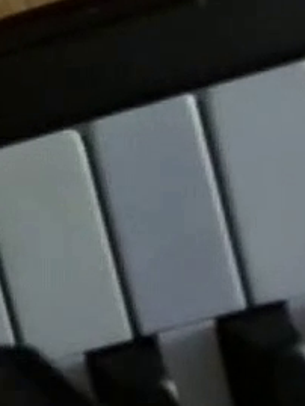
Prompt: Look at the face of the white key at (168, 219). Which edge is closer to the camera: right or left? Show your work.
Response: Normal (right, down, forward): [0.40, 0.05, -0.91]
Result: Left.

